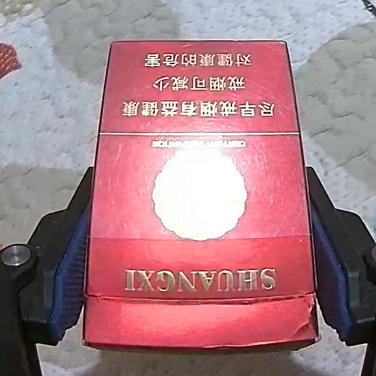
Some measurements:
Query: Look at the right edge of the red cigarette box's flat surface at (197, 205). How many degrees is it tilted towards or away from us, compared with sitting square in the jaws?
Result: 0 degrees
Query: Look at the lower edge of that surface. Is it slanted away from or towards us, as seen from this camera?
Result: Towards
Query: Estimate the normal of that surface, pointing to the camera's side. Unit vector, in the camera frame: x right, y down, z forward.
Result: (-0.02, -0.27, -0.96)
